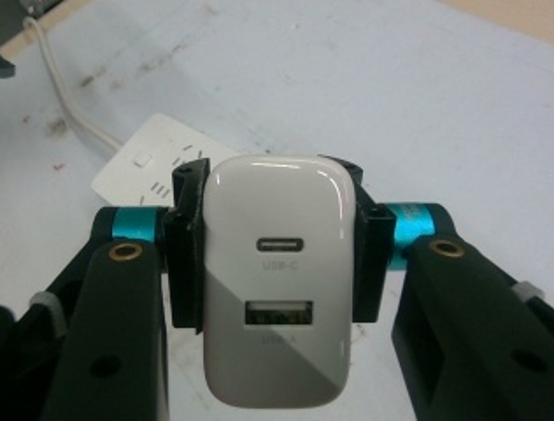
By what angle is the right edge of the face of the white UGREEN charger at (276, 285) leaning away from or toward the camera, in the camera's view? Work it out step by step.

Normal (right, down, forward): [0.06, 0.06, -1.00]
Result: 3° away

